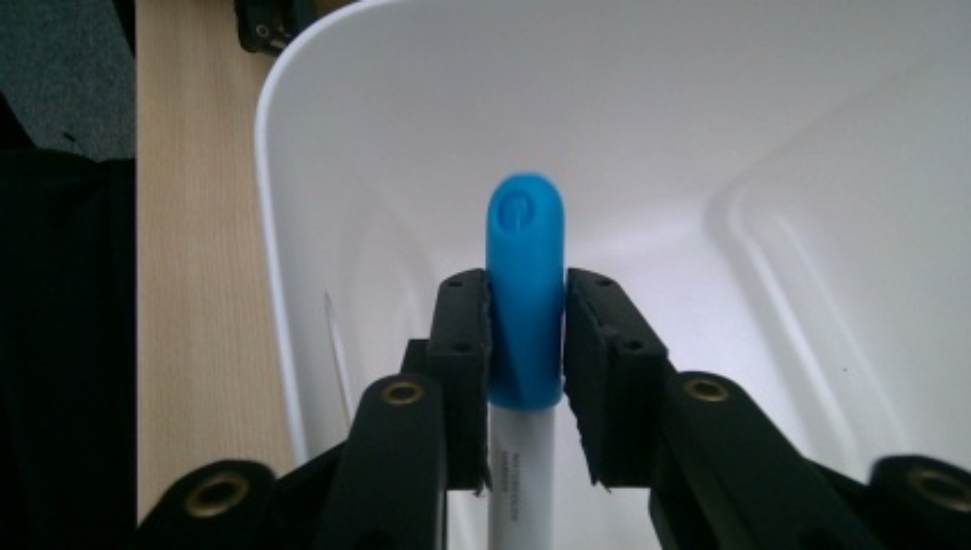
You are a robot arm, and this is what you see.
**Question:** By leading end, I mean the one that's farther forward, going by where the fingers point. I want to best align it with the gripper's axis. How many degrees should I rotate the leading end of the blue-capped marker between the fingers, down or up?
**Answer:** turn it down by 69 degrees

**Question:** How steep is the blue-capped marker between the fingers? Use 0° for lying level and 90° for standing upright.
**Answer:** 18 degrees

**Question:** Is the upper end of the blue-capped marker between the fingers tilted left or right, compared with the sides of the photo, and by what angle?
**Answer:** right by 1 degree

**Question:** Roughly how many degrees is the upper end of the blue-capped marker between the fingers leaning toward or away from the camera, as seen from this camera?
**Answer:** away from the camera by 1 degree

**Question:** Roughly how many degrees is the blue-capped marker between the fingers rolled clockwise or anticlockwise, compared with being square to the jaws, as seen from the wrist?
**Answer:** clockwise by 1 degree

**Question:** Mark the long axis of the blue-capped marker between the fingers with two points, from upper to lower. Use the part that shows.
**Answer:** (529, 175) and (526, 409)

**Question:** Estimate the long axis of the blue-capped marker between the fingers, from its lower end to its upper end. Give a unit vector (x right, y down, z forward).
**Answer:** x=0.02, y=-1.00, z=0.05

